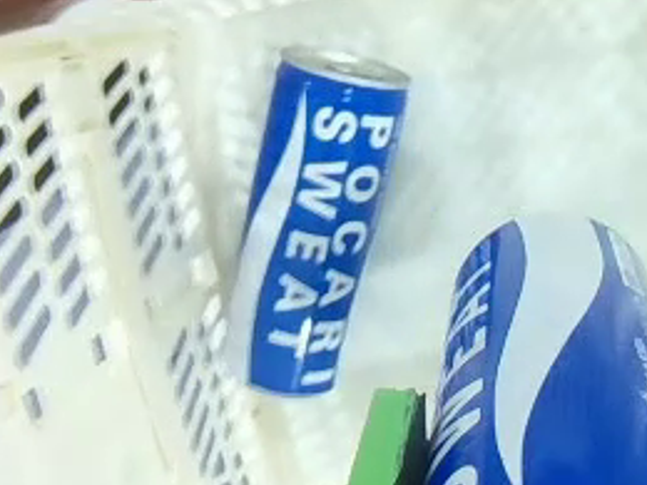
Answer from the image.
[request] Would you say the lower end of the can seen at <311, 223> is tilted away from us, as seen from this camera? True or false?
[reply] true
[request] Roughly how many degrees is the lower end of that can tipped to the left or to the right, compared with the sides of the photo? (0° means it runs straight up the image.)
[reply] left by 13°
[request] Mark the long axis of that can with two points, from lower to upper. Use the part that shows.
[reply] <275, 393> and <351, 54>
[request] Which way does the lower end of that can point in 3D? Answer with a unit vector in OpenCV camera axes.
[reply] [-0.21, 0.93, 0.29]
